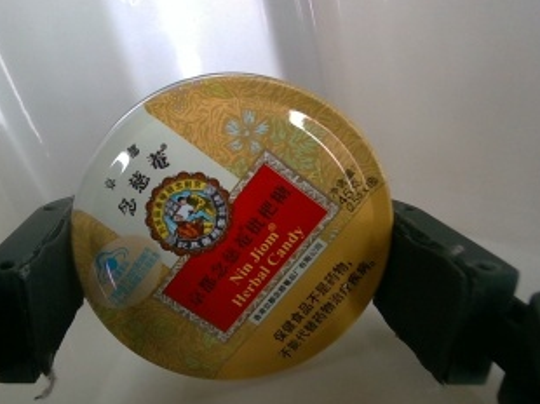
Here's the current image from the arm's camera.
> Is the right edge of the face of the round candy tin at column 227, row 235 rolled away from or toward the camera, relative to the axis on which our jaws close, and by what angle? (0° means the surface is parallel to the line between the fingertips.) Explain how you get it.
Normal (right, down, forward): (0.21, 0.27, -0.94)
Line between the fingertips: (0.98, 0.00, 0.21)
Result: 0°
